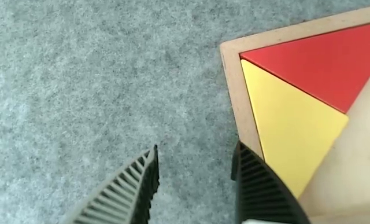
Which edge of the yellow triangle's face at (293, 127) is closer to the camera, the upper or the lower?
the lower edge
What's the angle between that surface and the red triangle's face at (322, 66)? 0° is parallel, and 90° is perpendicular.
1°
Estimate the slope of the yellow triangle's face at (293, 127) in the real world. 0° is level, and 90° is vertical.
2°
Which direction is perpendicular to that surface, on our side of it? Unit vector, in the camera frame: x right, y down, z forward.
x=-0.22, y=-0.24, z=-0.95
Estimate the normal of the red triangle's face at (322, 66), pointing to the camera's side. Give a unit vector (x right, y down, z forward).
x=-0.21, y=-0.25, z=-0.94
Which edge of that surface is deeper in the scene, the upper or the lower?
the upper edge
